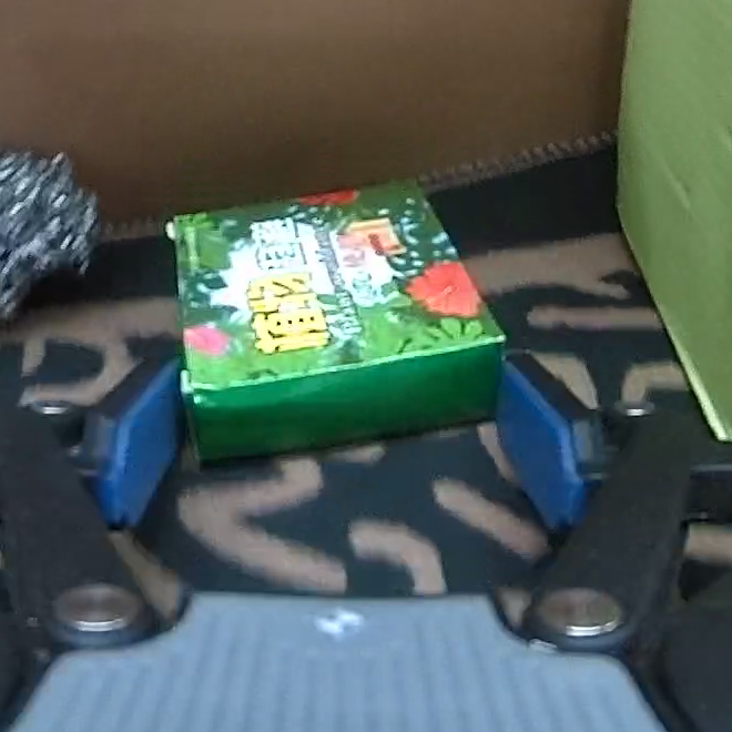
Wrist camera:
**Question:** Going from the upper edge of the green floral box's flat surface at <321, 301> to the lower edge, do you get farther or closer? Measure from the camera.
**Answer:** Closer.

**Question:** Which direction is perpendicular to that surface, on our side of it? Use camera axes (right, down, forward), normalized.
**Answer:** (-0.04, -0.64, -0.76)

